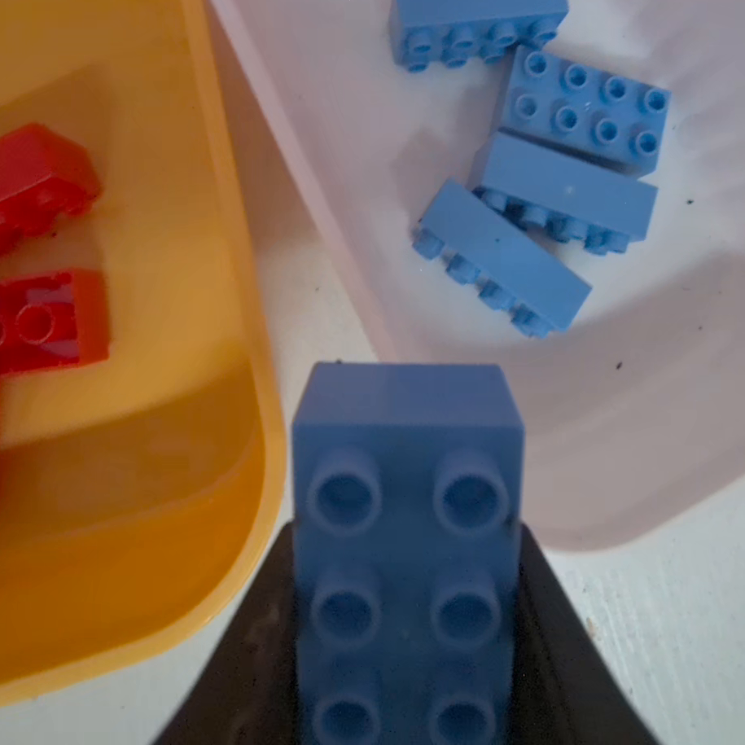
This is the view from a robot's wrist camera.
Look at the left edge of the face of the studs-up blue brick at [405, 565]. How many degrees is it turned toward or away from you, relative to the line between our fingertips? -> away by 1°
